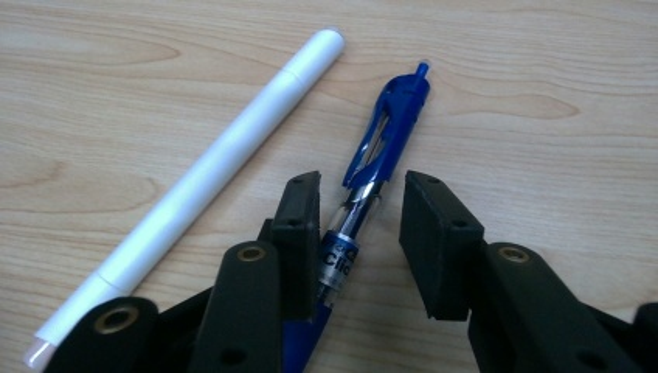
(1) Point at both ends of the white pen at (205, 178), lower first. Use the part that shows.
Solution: (30, 366) and (339, 34)
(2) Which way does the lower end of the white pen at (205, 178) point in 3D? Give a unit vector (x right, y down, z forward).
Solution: [-0.59, 0.76, -0.28]
